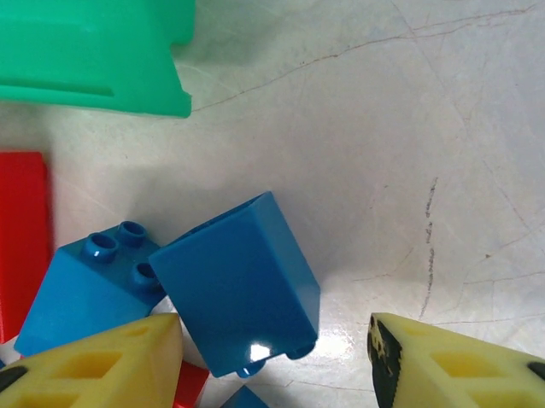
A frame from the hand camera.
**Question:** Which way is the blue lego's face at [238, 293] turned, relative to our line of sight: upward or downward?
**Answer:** down

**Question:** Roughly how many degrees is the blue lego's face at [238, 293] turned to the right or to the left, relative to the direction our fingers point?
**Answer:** 6 deg left

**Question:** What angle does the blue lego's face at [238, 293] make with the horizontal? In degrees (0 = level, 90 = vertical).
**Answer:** 3 deg

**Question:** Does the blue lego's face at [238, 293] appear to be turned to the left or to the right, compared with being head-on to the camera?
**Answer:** left

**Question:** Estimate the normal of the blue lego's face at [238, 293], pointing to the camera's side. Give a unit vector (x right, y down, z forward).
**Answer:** [-0.11, 0.17, -0.98]

